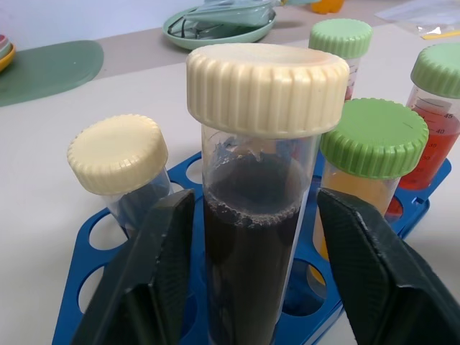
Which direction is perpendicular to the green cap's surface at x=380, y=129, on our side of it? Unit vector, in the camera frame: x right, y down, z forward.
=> [-0.07, -0.71, -0.70]
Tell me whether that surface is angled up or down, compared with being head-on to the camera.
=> Up.
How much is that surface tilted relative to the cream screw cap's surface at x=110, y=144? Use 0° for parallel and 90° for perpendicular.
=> 2°.
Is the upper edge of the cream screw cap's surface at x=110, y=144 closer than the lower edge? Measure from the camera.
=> No.
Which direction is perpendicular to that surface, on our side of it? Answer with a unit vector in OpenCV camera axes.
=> [-0.04, -0.70, -0.72]
